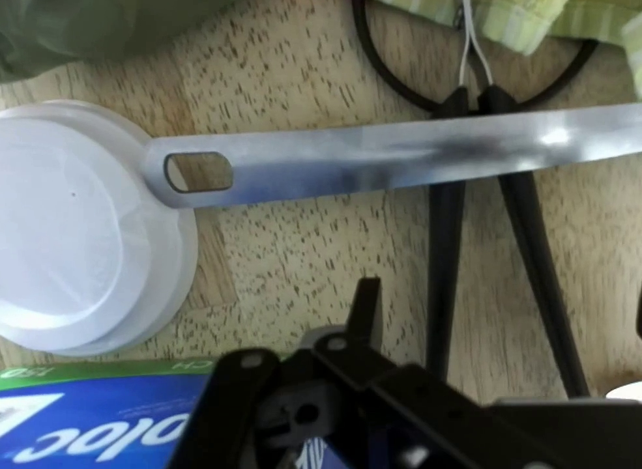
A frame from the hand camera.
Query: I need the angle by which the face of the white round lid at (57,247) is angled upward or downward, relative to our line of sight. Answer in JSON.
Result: {"direction": "down", "degrees": 11}
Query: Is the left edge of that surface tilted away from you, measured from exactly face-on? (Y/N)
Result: Y
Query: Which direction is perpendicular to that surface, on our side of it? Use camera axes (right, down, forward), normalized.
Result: x=-0.14, y=0.13, z=-0.98
